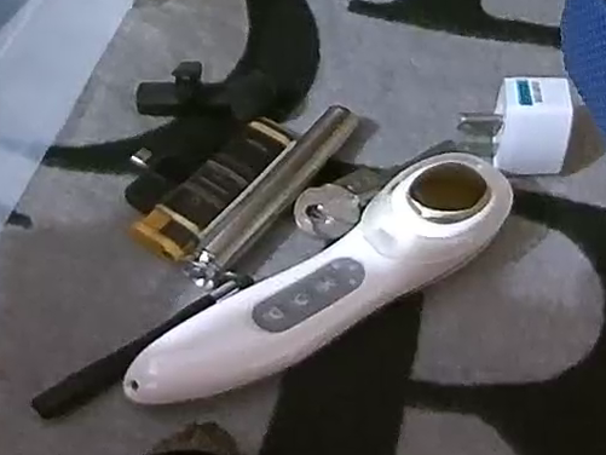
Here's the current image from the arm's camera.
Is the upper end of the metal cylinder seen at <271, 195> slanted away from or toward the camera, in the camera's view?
Away
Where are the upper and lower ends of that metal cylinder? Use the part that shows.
<348, 108> and <190, 277>
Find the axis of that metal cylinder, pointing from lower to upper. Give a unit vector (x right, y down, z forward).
x=0.54, y=-0.68, z=0.50
